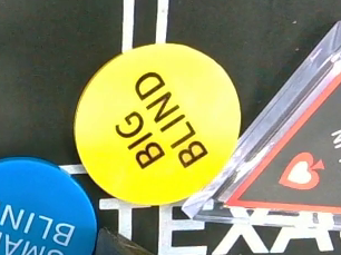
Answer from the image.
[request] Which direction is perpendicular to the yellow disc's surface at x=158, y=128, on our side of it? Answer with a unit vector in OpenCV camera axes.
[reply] (0.29, 0.16, -0.94)
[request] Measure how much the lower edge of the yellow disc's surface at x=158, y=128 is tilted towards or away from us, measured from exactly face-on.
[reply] 10° away.
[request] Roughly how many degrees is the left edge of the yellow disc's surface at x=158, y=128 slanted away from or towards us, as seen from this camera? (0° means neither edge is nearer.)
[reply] 16° towards.
